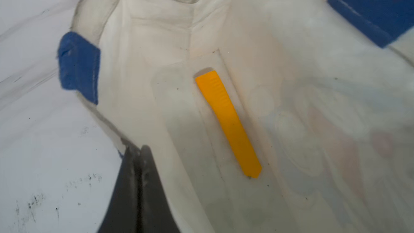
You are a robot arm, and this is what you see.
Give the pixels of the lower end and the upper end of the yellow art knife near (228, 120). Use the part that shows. (257, 178) and (205, 72)
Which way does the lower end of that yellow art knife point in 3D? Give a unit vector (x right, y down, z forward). (0.40, 0.91, -0.12)
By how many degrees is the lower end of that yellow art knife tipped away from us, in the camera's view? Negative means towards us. -5
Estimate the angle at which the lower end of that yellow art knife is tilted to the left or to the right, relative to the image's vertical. right by 26°
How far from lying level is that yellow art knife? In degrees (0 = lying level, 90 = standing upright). 1°
